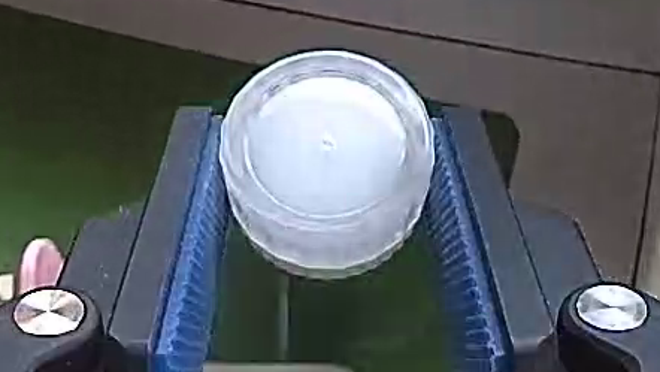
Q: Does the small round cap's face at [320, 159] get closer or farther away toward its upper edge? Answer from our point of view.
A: Farther away.
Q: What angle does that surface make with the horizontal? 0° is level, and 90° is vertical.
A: 8 degrees.
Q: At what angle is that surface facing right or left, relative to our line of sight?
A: 9 degrees left.
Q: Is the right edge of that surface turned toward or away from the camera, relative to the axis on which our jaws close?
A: Toward.
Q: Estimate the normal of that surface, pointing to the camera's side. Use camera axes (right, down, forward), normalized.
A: x=-0.14, y=-0.24, z=-0.96
